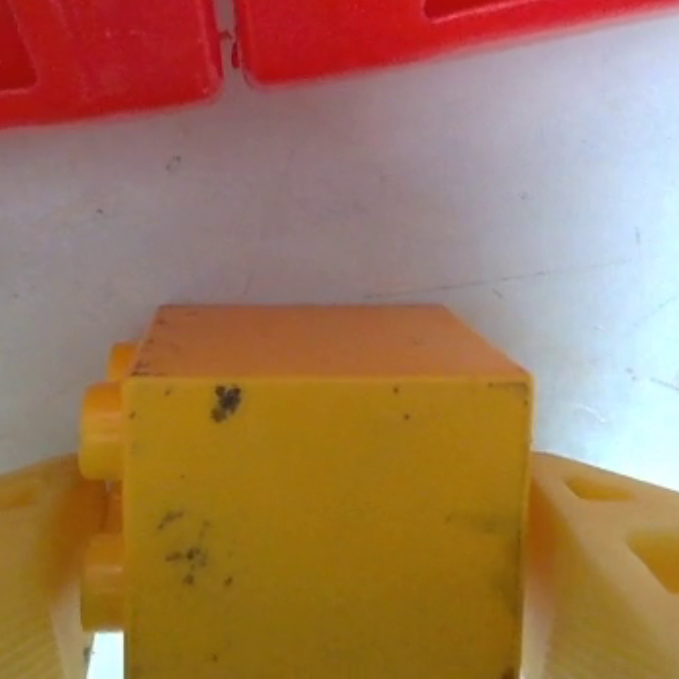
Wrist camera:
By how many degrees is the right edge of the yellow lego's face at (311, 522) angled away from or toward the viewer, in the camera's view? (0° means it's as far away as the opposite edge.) away by 6°
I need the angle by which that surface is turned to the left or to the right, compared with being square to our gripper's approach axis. right by 5°
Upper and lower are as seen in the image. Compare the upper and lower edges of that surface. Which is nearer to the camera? upper
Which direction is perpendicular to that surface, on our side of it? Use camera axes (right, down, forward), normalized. x=0.13, y=0.20, z=-0.97
